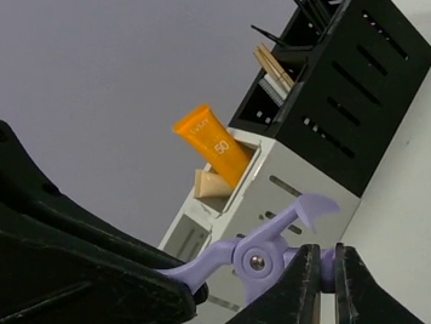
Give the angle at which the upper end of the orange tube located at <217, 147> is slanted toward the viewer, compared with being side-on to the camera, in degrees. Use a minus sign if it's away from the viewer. -11
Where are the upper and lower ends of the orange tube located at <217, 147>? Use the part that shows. <188, 114> and <245, 178>
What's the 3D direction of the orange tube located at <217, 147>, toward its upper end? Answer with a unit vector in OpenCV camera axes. x=-0.65, y=-0.75, z=0.16
